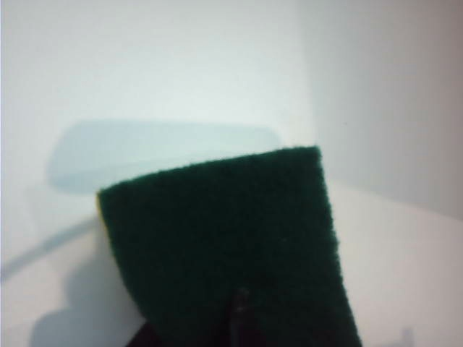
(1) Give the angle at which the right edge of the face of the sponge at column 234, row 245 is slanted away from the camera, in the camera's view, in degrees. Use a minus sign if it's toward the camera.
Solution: 21
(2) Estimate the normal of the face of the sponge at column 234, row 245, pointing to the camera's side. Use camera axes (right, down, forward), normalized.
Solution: (0.35, -0.13, -0.93)
